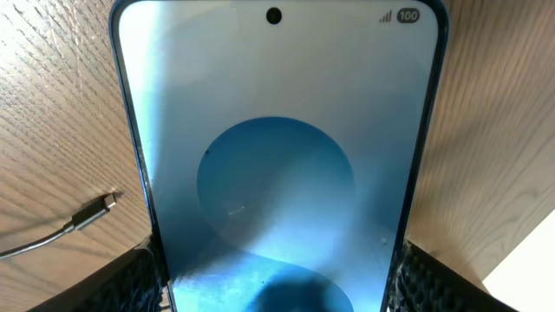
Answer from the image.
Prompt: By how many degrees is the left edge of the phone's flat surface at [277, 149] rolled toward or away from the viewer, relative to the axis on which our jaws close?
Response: 3° away

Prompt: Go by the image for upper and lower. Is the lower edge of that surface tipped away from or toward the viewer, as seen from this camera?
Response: away

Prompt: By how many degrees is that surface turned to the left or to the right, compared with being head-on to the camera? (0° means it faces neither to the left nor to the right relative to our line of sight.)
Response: 4° left

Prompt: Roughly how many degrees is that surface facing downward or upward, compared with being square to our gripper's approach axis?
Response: 4° up

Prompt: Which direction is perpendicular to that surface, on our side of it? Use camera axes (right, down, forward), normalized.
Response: x=-0.06, y=0.37, z=-0.93

